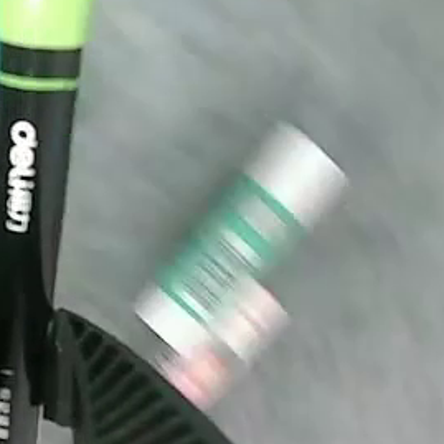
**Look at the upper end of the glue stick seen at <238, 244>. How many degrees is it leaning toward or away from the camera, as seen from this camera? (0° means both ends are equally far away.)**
Away from the camera by 1 degree

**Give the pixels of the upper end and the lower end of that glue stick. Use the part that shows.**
<323, 148> and <157, 335>

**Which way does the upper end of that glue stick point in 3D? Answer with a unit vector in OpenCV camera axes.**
[0.65, -0.76, 0.02]

